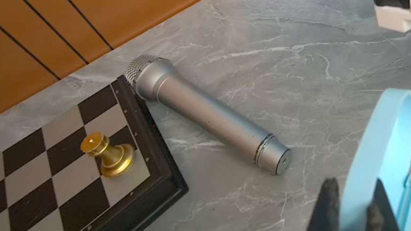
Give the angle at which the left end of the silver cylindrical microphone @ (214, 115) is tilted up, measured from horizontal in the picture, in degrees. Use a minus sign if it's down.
32
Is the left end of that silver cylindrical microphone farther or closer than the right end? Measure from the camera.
Farther.
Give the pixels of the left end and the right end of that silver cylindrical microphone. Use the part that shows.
(130, 62) and (289, 163)
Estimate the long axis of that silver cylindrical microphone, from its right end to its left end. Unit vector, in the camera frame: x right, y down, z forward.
[-0.67, -0.45, 0.59]
